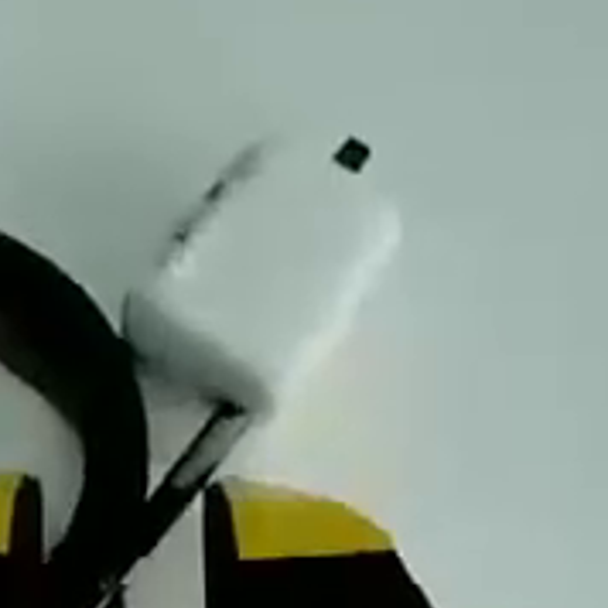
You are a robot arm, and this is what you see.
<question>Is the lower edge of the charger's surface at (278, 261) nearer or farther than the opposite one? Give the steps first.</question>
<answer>Normal (right, down, forward): [0.23, -0.33, -0.91]
Result: Nearer</answer>
